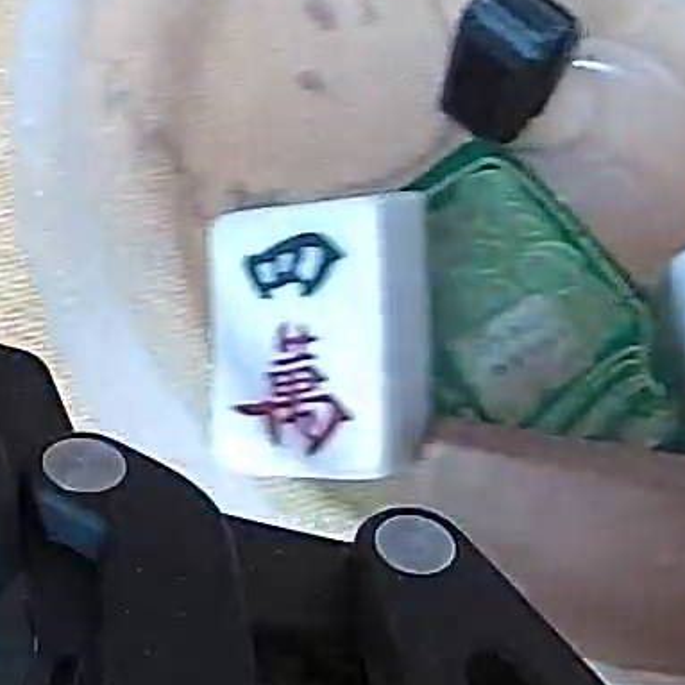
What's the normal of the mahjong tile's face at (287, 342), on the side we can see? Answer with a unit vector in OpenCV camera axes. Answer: x=-0.47, y=0.12, z=-0.87
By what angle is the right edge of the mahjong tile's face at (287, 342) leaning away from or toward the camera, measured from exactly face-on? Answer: 31 degrees toward
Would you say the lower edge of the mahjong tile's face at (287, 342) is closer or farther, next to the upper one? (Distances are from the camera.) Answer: Farther
